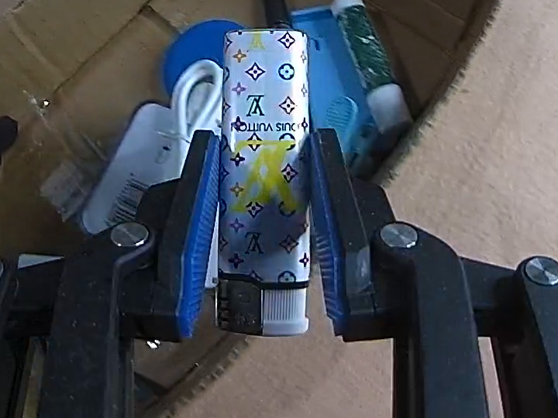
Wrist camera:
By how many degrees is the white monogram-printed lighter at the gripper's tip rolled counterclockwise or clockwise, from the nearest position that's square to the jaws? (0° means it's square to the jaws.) 2° clockwise
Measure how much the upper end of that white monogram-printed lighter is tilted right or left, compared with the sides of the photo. 1° right
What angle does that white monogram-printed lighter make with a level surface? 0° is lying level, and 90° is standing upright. 13°
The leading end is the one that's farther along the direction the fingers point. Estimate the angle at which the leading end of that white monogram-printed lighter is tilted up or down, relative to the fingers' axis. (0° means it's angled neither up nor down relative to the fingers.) 55° up
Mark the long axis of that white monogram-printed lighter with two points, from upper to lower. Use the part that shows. (267, 27) and (259, 335)
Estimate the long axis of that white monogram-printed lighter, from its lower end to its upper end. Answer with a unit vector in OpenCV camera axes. [0.02, -1.00, -0.05]
